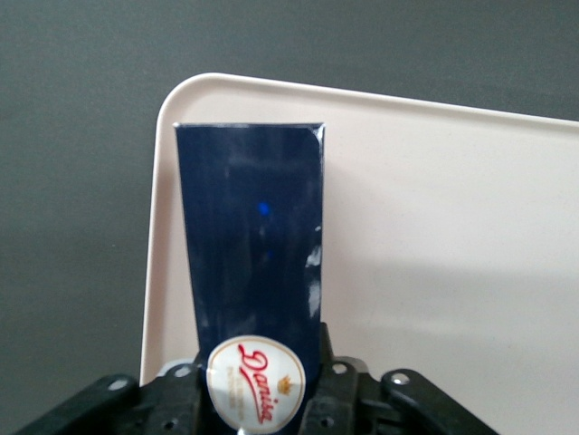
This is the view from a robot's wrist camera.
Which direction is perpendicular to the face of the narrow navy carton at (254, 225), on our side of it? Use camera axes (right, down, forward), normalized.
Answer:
(-0.09, 0.24, -0.97)
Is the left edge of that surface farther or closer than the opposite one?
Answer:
farther
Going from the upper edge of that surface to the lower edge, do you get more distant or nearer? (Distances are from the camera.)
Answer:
more distant
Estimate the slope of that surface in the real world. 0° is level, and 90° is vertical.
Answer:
11 deg
